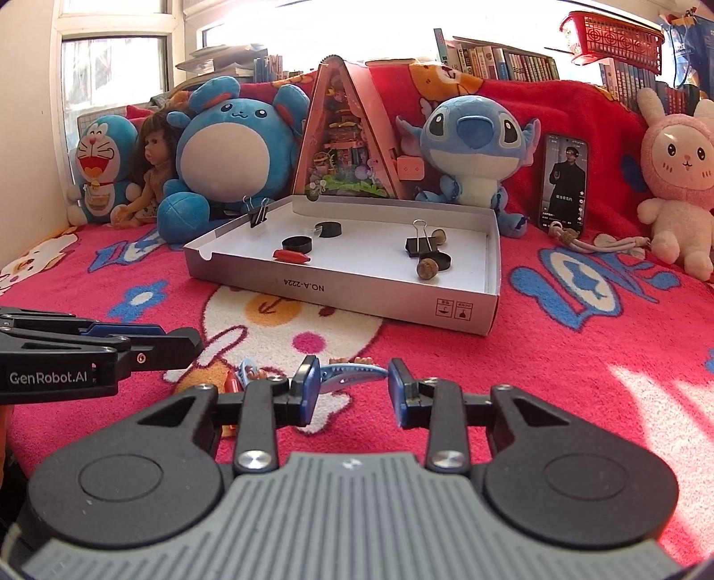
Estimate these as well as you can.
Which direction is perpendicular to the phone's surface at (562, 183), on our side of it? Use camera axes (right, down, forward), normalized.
(-0.42, 0.03, -0.91)

